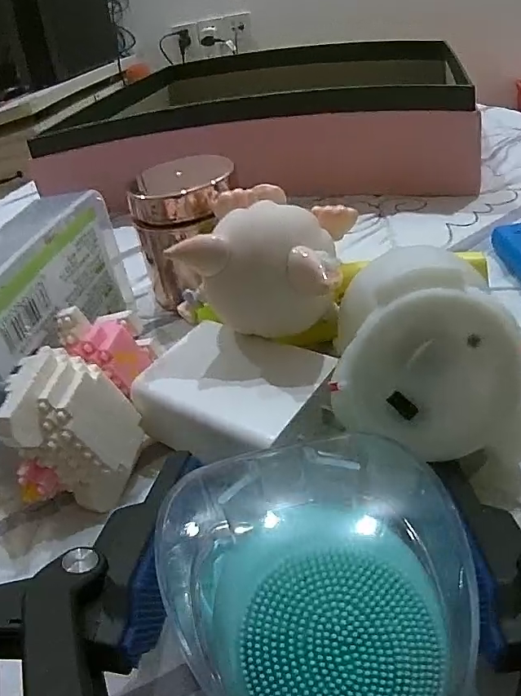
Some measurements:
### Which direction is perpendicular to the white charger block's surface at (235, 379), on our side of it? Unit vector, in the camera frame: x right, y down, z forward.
[-0.14, -0.76, -0.64]

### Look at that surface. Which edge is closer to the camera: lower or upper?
lower

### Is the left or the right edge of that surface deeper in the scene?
left

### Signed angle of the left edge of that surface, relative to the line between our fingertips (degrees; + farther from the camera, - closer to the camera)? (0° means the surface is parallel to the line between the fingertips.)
5

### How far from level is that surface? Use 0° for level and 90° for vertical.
3°

